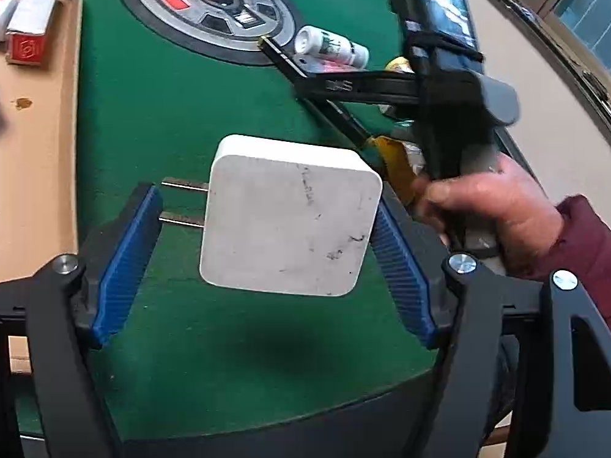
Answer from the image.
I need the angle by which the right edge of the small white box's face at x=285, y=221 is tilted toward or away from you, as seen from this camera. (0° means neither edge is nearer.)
0°
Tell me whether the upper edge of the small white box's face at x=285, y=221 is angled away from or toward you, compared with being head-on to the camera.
Toward me
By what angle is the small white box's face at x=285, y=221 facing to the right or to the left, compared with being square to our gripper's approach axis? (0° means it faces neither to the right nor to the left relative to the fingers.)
5° to the left
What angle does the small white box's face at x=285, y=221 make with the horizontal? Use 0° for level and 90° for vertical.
55°
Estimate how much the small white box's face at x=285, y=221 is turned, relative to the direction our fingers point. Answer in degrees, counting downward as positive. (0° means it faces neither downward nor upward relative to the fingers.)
-17
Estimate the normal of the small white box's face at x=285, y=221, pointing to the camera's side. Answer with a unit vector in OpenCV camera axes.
x=0.05, y=0.33, z=-0.94
